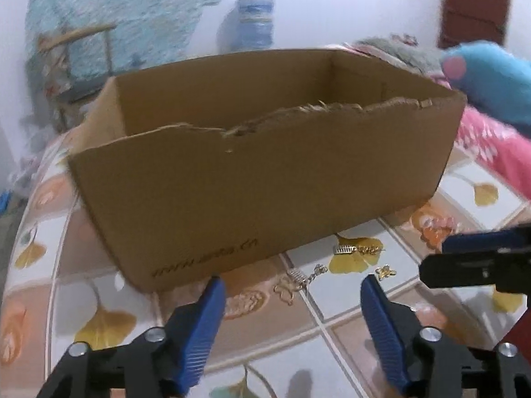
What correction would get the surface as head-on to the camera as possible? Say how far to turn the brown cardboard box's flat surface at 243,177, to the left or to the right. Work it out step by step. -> Normal (right, down, forward): (0.39, 0.60, -0.70)
Result: turn it 23 degrees left
